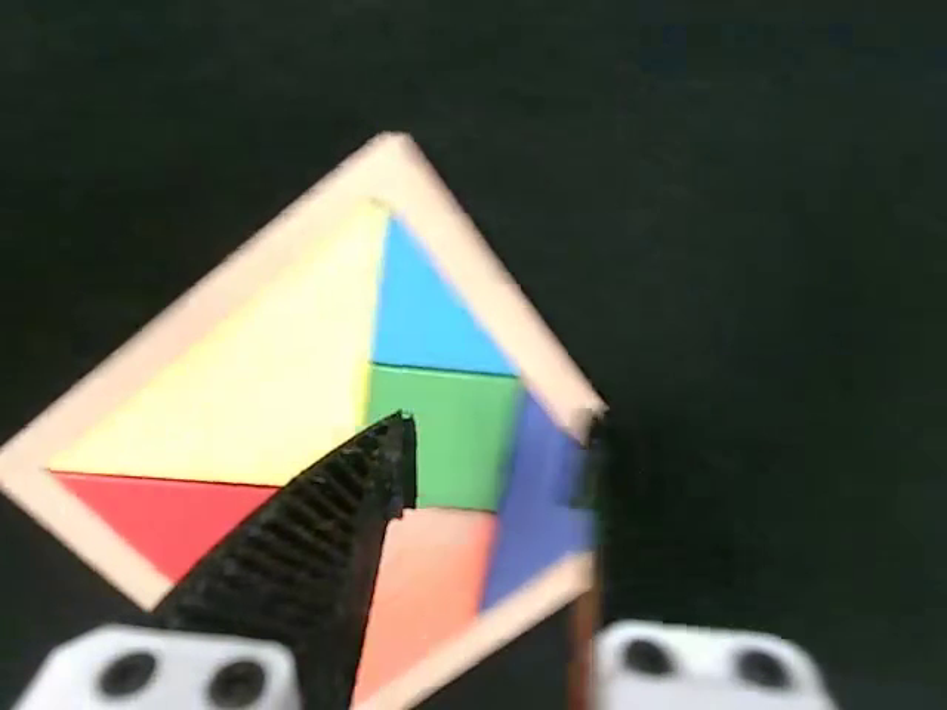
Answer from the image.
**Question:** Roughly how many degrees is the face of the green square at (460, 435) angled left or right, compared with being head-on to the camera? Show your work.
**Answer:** Normal (right, down, forward): [0.13, 0.32, -0.94]
Result: right by 7°

